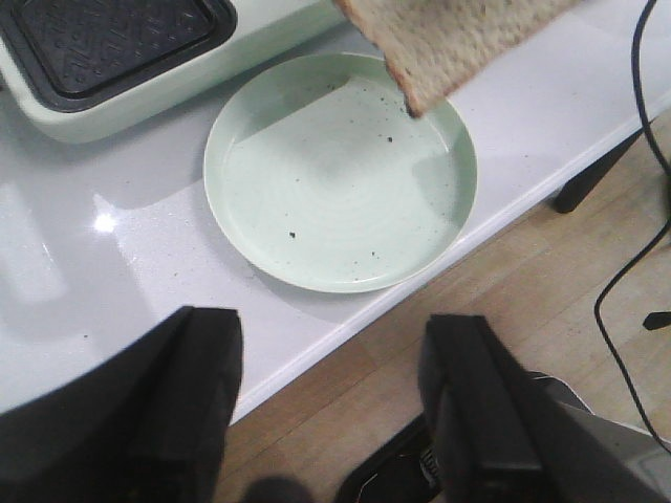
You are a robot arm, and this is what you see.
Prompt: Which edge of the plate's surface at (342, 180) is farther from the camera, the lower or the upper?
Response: upper

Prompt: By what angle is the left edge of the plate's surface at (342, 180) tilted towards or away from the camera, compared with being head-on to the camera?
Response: 2 degrees towards

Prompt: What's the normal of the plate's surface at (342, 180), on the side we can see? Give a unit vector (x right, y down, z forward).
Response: [0.03, -0.35, -0.94]

